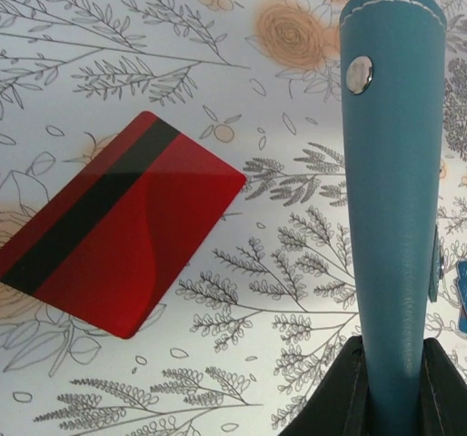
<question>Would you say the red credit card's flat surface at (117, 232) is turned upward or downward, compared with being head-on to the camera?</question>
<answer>Up</answer>
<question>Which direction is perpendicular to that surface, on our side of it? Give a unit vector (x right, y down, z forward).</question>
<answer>x=0.18, y=-0.26, z=-0.95</answer>
